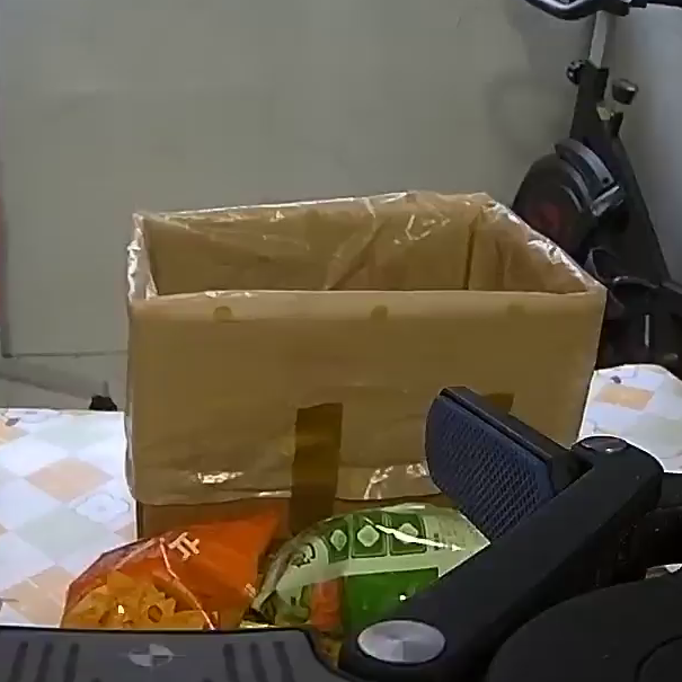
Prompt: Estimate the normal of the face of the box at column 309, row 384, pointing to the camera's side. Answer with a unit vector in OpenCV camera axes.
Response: x=0.19, y=0.42, z=-0.89

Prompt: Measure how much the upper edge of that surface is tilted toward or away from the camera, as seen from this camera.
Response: toward by 28 degrees

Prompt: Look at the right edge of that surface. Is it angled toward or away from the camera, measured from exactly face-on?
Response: away

